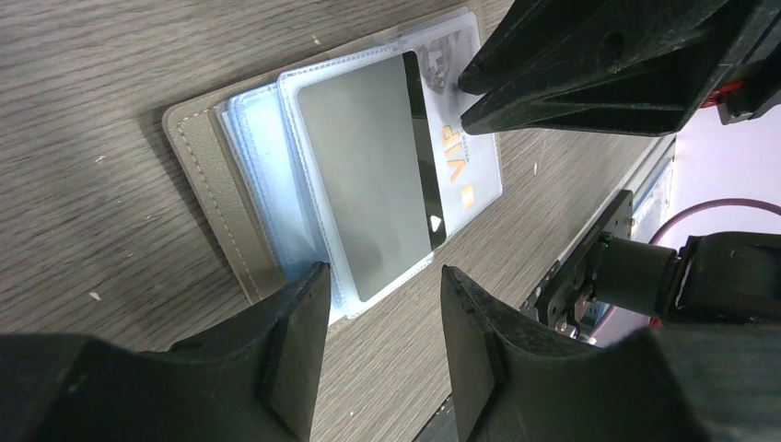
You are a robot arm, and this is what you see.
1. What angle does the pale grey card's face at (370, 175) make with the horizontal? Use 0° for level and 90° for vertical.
1°
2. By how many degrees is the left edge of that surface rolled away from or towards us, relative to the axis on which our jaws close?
43° towards
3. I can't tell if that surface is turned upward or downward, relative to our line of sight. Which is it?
down
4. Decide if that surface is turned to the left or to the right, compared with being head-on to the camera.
right
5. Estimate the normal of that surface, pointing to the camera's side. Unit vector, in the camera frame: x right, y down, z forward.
(0.69, 0.20, -0.70)
